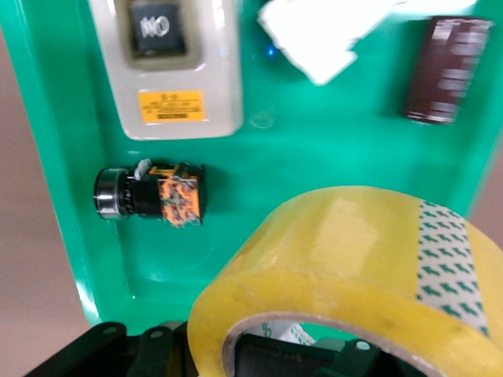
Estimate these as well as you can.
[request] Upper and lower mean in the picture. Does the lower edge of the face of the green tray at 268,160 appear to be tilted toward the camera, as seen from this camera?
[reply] no
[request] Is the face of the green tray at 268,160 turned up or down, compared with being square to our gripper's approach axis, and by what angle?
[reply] 23° down
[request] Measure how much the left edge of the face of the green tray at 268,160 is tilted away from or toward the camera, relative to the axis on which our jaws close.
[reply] 2° away from the camera
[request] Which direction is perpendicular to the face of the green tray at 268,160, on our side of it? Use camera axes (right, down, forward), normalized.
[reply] [-0.04, 0.46, -0.89]
